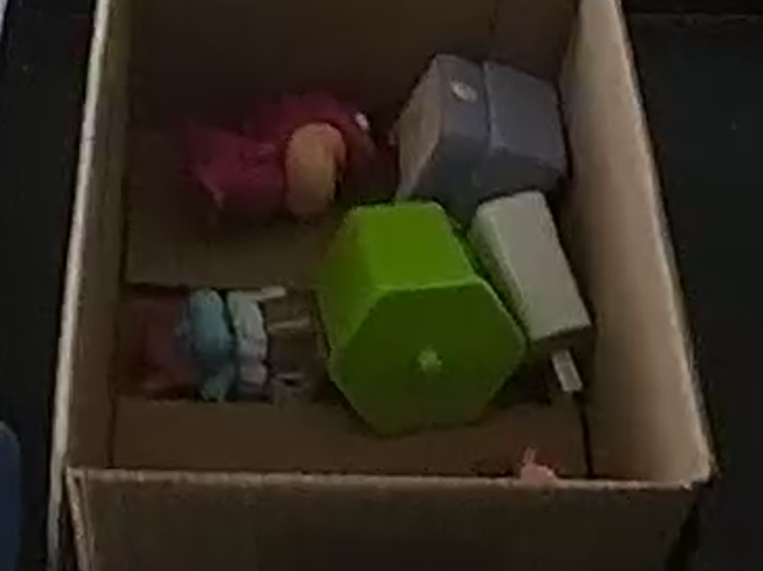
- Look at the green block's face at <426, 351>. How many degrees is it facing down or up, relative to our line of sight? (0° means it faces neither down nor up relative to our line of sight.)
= down by 32°
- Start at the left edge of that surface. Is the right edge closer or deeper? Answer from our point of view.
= deeper
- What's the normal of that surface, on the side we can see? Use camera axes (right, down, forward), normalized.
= x=0.16, y=0.48, z=-0.86
